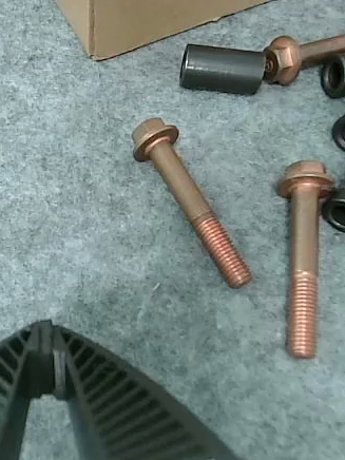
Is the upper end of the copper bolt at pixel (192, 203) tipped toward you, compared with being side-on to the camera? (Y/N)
N
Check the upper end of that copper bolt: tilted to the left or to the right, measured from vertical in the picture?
To the left
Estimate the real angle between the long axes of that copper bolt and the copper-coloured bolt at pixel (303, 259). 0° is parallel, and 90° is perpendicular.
36°
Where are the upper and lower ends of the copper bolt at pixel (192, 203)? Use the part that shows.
(142, 122) and (243, 284)
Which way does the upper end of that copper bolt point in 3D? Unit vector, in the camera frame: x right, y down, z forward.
(-0.49, -0.83, 0.26)
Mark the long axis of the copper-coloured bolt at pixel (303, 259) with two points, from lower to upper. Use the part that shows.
(300, 358) and (307, 161)
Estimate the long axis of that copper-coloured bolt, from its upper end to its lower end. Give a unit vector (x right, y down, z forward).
(-0.11, 0.92, -0.38)
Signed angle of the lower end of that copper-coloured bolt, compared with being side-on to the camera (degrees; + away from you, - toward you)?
-21
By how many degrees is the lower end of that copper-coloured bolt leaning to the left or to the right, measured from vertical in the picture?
To the left by 2°
